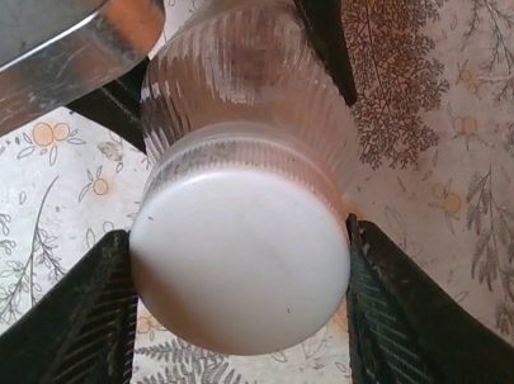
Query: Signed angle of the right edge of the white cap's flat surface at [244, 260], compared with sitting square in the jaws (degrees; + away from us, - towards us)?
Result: -2
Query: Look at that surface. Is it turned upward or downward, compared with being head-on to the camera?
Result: down
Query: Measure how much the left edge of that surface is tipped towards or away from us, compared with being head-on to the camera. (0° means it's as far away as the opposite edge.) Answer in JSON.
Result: {"direction": "away", "degrees": 1}
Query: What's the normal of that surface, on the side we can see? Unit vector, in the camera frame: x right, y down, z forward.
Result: (0.00, 0.46, -0.89)
